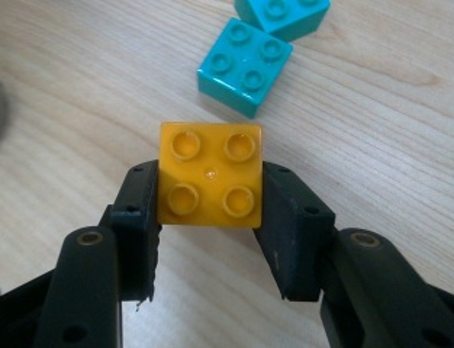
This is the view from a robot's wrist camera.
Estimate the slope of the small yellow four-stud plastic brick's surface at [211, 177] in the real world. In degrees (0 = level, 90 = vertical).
9°.
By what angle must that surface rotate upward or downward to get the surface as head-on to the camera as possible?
0°.
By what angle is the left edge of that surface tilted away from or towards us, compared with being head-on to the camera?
Towards by 3°.
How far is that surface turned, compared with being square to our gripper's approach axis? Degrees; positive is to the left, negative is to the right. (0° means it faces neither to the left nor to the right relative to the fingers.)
4
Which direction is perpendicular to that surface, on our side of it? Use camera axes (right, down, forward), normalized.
x=0.10, y=-0.01, z=-0.99
